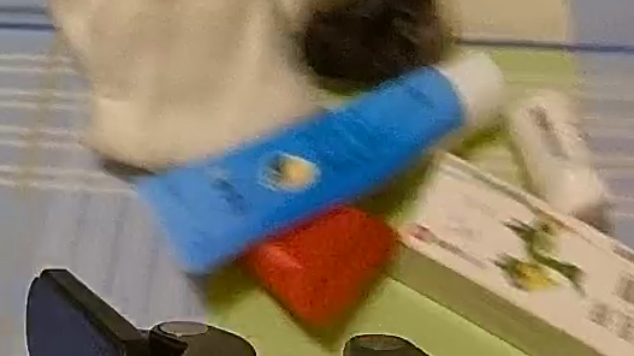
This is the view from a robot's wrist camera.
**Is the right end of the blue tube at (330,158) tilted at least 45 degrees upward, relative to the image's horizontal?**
no

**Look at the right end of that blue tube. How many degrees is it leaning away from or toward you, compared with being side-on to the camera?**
19 degrees away

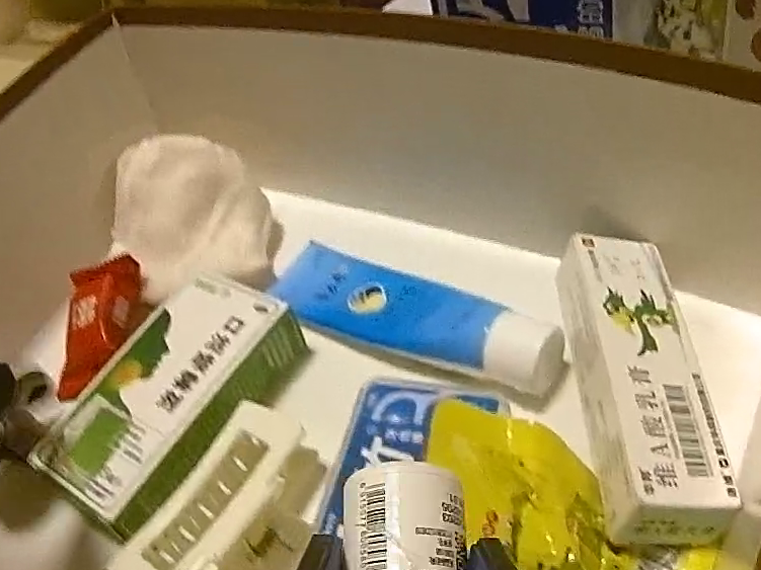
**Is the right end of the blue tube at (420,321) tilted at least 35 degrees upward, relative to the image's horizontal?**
no

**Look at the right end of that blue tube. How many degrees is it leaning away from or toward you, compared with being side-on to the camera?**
39 degrees toward

